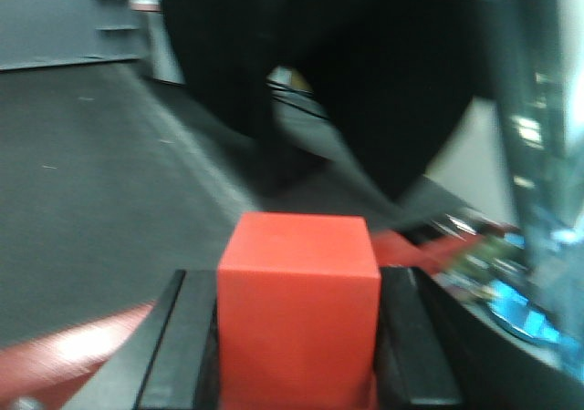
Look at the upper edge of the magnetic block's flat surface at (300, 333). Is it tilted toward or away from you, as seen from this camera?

toward

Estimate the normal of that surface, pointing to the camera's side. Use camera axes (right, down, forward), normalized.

(-0.02, 0.33, -0.94)

